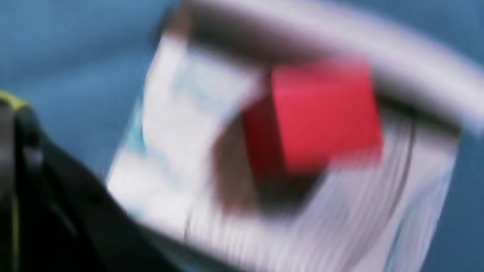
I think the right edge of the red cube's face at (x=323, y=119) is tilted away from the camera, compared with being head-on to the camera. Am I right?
yes
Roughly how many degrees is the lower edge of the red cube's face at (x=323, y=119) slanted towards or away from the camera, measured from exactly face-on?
6 degrees towards
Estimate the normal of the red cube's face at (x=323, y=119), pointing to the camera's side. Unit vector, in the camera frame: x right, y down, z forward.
[0.31, -0.06, -0.95]
